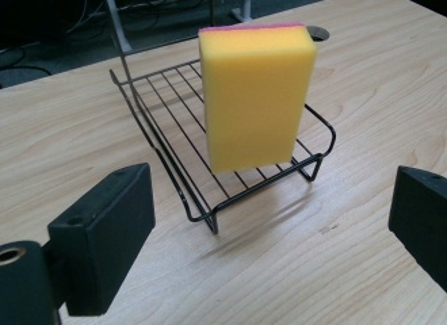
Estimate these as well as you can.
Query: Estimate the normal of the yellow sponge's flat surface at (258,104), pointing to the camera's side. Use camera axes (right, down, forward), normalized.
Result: (0.18, 0.74, -0.64)
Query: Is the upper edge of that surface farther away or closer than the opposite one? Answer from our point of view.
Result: Closer
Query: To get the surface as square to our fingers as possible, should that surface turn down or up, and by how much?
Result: Turn it 32 degrees up
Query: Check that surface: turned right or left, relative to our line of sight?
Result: Right
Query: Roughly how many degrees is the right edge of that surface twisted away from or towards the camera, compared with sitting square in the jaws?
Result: 13 degrees away
